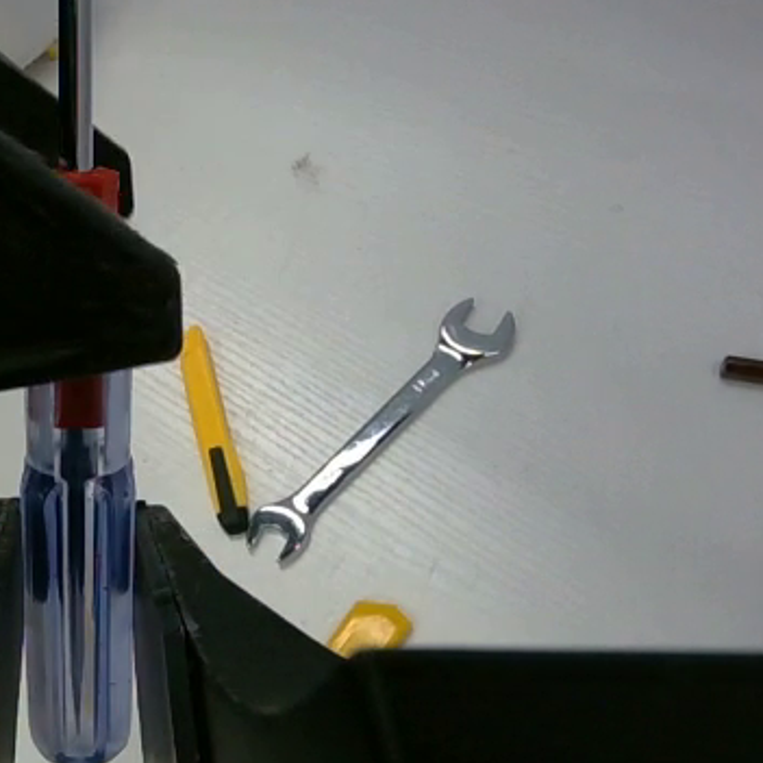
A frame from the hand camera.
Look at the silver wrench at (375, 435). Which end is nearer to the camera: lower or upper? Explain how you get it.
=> Ends: upper (502, 306); lower (257, 555)
Axis, lower to upper (right, down, forward): [0.65, -0.70, 0.29]
Result: lower
